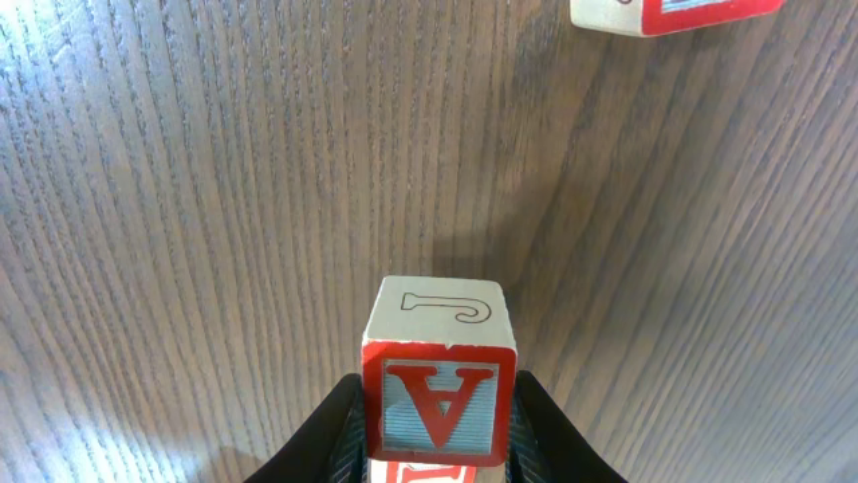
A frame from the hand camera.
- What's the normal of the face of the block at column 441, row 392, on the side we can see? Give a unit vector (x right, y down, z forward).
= x=0.02, y=0.28, z=-0.96
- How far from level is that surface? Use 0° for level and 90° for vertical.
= 16 degrees.
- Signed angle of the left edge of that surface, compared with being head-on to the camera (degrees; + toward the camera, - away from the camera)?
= 3
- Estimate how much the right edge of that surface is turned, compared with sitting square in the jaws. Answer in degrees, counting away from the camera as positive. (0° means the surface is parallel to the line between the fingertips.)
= 2
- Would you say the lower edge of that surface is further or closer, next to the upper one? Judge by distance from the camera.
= Further.
